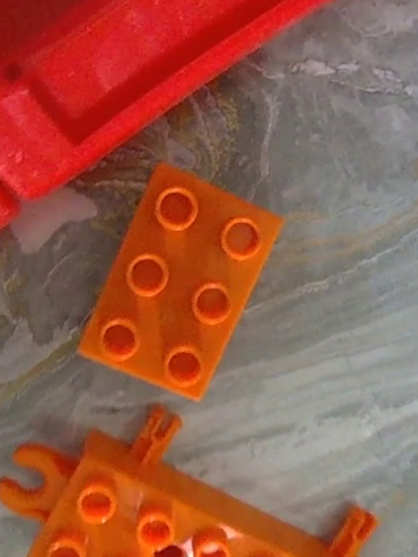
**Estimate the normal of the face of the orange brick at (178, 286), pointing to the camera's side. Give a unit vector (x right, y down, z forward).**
(0.09, 0.13, -0.99)

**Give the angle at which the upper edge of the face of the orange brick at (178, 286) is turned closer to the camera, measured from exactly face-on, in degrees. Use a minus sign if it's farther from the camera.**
8

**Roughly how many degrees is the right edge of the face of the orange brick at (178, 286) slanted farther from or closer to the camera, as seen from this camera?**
farther by 2°

